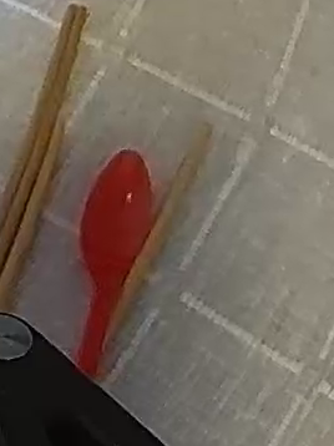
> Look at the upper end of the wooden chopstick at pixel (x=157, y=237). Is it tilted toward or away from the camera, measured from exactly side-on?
away from the camera
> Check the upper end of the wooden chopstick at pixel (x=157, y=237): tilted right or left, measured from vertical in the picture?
right
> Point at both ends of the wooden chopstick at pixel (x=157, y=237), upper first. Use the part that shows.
(x=205, y=122) and (x=99, y=347)
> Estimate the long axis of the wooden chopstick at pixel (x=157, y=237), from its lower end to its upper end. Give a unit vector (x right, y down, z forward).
(0.37, -0.84, 0.39)
